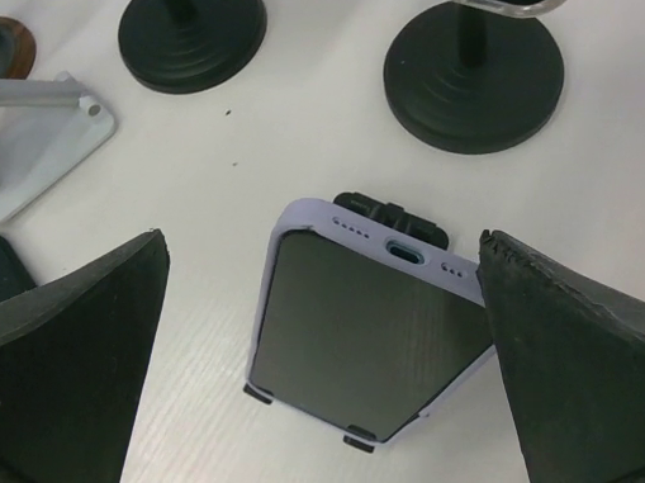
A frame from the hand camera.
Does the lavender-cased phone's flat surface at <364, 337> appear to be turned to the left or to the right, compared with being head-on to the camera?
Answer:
To the left.
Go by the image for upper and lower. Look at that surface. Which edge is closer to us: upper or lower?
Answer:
The upper edge.
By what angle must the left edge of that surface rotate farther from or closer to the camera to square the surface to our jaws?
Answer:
Turn it closer to the camera by 19°.
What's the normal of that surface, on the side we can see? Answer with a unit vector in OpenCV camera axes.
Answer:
[-0.33, 0.74, -0.58]
